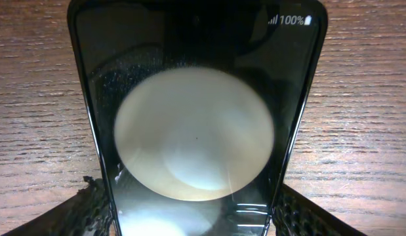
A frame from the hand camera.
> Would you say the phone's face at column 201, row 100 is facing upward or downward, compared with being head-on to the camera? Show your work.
Normal (right, down, forward): x=0.03, y=0.41, z=-0.91
Result: down
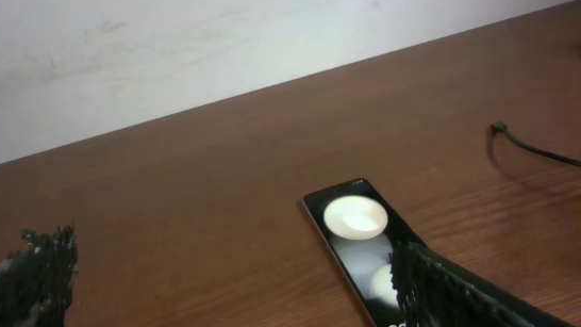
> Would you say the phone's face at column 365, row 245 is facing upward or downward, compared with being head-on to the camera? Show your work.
Normal (right, down, forward): x=-0.12, y=-0.80, z=-0.59
Result: up
